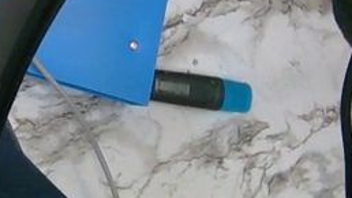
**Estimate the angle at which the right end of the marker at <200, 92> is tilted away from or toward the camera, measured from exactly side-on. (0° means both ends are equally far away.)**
42° away

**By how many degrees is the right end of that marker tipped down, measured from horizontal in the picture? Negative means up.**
8

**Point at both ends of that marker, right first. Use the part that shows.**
<251, 99> and <152, 86>

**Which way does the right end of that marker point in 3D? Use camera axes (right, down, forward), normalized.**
(0.76, 0.09, 0.64)

